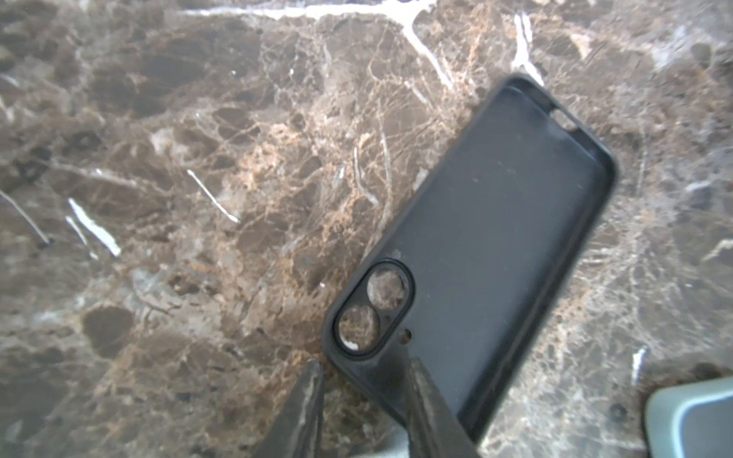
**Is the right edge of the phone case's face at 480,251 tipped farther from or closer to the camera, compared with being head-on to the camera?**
farther from the camera

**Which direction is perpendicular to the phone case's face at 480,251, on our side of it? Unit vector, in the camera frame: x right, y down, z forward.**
[0.15, -0.15, -0.98]

